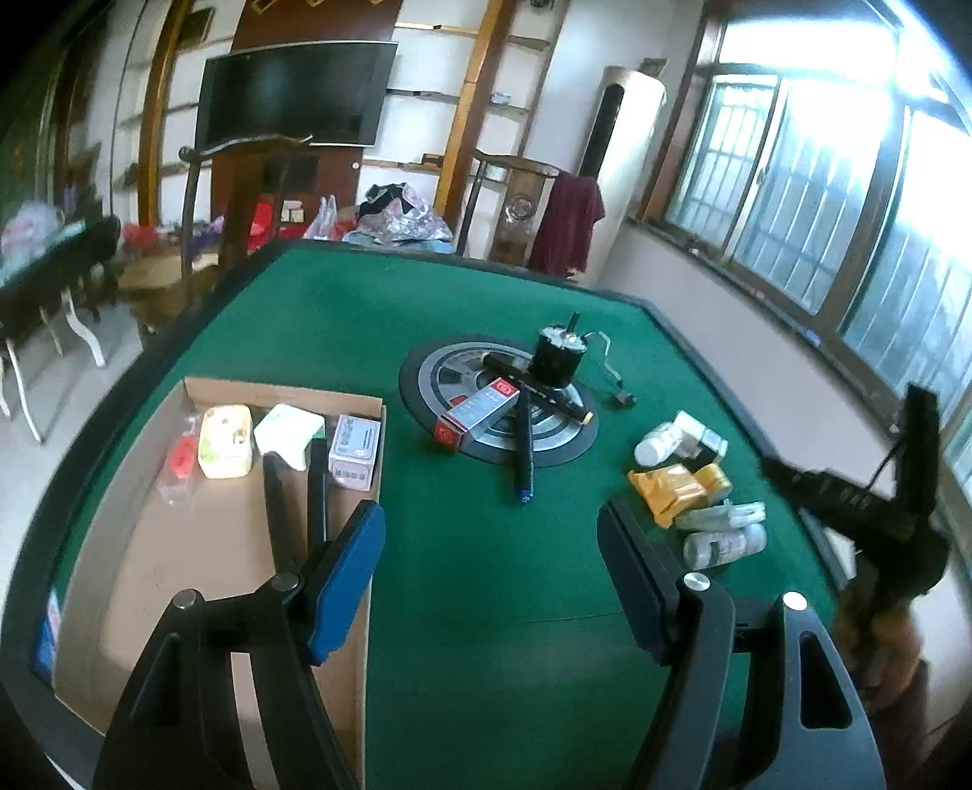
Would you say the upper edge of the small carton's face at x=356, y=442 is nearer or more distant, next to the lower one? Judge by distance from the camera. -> more distant
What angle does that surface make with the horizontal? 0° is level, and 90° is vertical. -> 4°
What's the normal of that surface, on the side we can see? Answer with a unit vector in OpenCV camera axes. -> (0.16, -0.77, -0.62)
